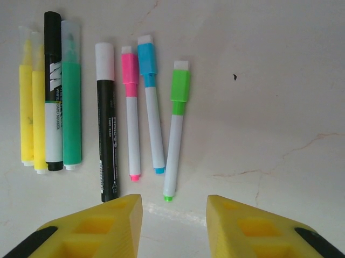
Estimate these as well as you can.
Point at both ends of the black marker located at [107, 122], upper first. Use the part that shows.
[104, 42] and [110, 201]
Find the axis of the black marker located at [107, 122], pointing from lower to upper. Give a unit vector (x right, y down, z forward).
[-0.02, -1.00, -0.05]
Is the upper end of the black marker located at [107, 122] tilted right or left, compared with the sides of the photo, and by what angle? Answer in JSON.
{"direction": "left", "degrees": 2}
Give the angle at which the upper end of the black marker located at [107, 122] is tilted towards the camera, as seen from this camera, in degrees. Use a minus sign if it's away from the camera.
1
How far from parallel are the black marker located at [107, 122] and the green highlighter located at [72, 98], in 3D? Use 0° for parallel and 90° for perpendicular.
1 deg
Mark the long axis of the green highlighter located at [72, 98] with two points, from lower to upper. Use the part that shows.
[73, 169] and [70, 21]
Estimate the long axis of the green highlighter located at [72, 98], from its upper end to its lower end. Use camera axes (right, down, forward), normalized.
[0.00, 1.00, 0.06]
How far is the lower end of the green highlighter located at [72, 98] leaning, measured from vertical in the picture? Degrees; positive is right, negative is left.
1
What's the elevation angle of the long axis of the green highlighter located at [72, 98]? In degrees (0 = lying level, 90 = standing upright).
1 deg
